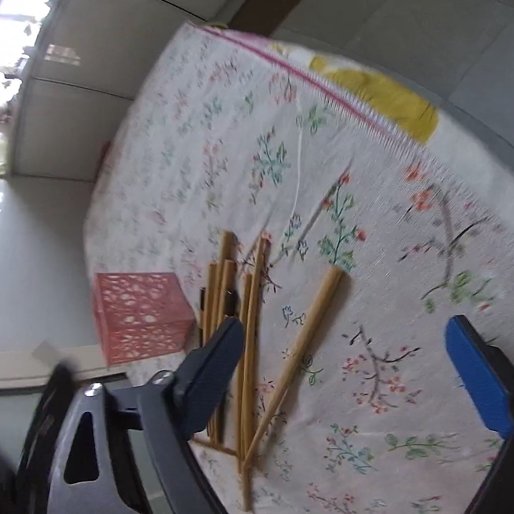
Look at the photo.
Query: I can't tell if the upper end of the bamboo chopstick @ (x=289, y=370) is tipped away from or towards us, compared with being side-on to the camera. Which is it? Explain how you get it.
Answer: Ends: upper (x=338, y=267); lower (x=241, y=470)
Axis, lower to upper (right, down, forward): x=0.32, y=-0.87, z=-0.37
Result: towards us
